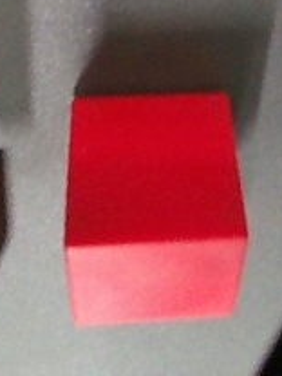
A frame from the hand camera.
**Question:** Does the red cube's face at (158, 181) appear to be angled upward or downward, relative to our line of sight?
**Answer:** upward

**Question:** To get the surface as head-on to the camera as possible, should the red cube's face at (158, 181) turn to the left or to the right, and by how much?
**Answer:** turn it 1° to the left

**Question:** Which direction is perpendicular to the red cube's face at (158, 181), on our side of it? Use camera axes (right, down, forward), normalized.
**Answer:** [-0.01, -0.56, -0.83]

